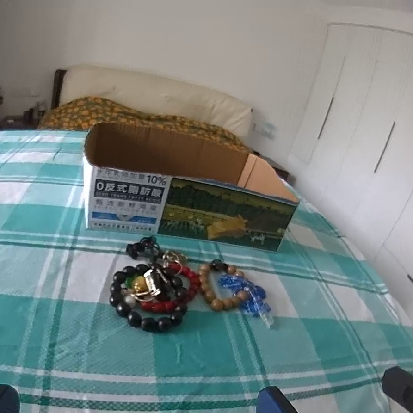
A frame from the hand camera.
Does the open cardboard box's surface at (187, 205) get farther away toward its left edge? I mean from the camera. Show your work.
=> Normal (right, down, forward): x=0.27, y=0.48, z=-0.83
Result: no
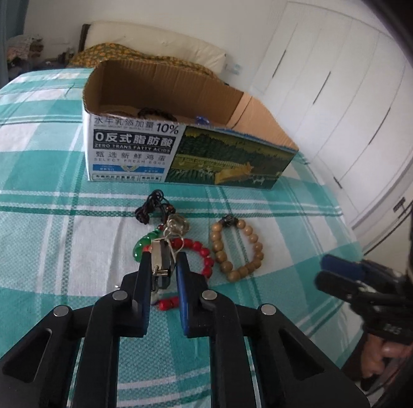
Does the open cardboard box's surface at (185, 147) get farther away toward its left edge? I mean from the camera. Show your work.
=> Normal (right, down, forward): x=0.30, y=0.80, z=-0.52
Result: no
